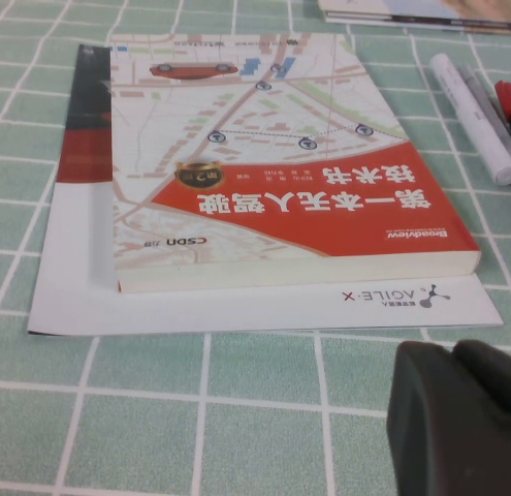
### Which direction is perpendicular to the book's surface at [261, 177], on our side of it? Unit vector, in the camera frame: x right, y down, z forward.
(0.02, -0.77, -0.64)

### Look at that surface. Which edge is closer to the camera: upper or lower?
the lower edge

